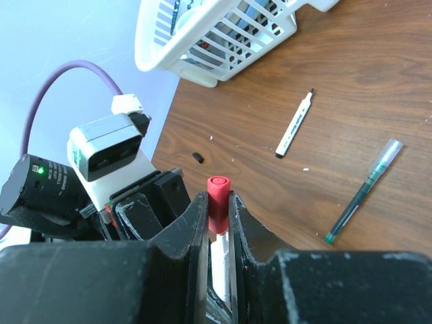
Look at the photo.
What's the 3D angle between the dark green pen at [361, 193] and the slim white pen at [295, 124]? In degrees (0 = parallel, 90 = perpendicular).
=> 4°
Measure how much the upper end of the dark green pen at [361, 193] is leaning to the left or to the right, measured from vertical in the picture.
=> To the right by 34°
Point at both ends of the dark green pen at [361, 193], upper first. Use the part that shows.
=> [398, 140] and [328, 243]
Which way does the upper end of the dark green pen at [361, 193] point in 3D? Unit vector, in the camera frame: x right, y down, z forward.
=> x=0.44, y=-0.86, z=-0.25
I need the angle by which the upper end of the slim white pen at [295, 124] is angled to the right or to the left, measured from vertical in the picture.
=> To the right by 28°
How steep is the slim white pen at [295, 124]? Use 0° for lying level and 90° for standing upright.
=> 1°
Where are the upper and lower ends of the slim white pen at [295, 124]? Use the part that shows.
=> [313, 89] and [278, 157]
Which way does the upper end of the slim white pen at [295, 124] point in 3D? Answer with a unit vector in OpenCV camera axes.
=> x=0.42, y=-0.89, z=-0.19
